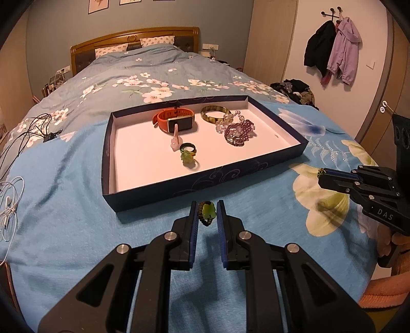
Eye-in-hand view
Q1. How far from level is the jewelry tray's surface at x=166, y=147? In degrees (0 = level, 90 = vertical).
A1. 1°

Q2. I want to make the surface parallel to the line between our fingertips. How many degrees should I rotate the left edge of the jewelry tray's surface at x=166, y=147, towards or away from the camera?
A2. Turn it away from the camera by 5°

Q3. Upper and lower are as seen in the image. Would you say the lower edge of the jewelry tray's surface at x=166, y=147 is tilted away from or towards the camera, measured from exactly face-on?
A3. Towards

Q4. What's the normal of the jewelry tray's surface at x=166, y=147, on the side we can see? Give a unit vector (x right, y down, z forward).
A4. x=0.09, y=-0.68, z=-0.73

